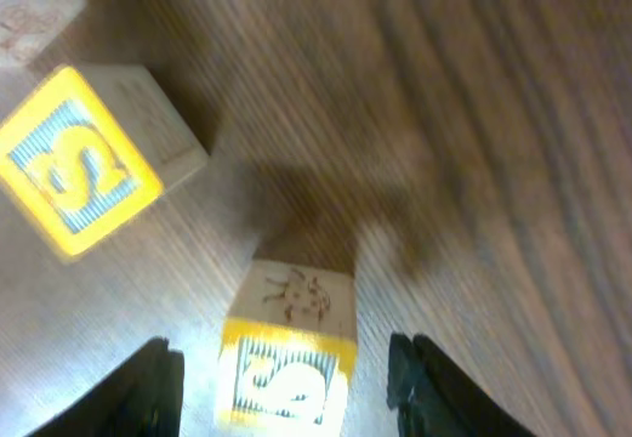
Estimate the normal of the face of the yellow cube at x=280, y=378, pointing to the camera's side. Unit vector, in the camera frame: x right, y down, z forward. x=0.00, y=0.20, z=-0.98
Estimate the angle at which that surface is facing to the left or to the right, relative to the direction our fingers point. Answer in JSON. {"direction": "left", "degrees": 7}
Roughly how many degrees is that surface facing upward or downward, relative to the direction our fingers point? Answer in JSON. {"direction": "up", "degrees": 13}
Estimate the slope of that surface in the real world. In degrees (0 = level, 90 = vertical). 8°
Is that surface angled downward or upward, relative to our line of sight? down
